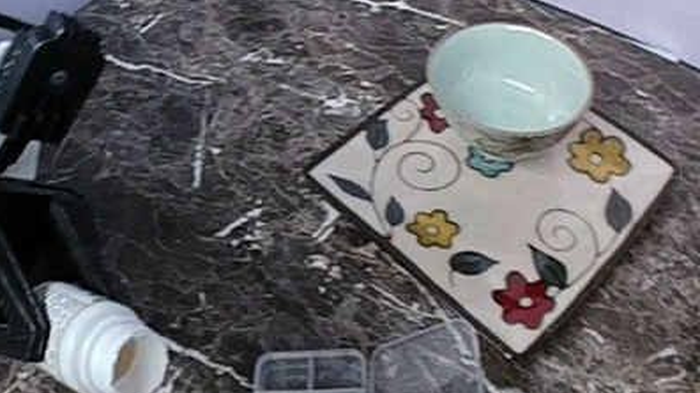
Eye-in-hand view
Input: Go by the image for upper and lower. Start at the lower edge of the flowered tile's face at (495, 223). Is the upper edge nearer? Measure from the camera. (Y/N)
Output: N
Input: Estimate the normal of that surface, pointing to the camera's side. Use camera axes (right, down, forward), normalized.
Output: (-0.05, -0.67, -0.74)
